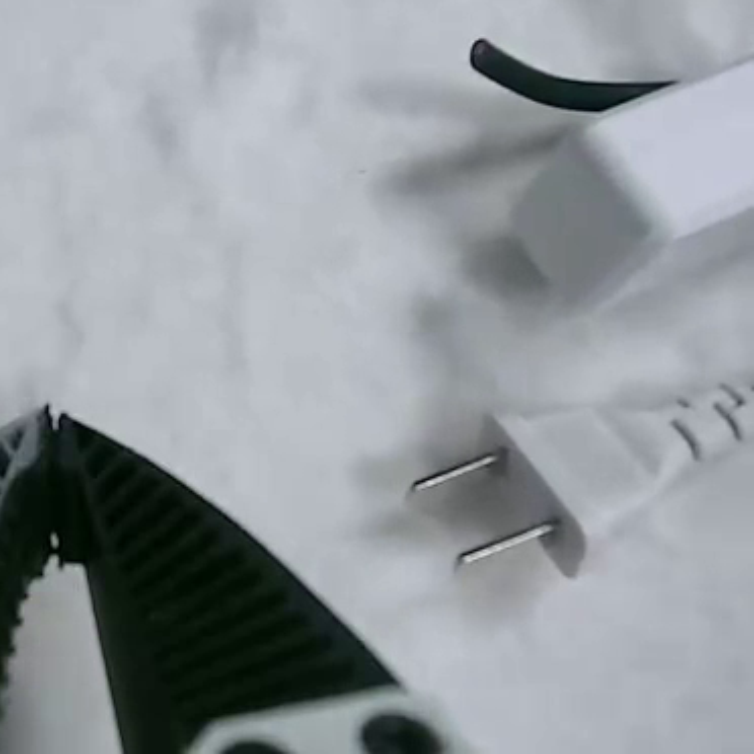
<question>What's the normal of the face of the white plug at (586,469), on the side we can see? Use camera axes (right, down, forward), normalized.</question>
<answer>(0.32, -0.58, -0.75)</answer>
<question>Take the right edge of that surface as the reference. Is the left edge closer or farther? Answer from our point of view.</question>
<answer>closer</answer>
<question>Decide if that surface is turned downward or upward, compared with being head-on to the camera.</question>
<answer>up</answer>
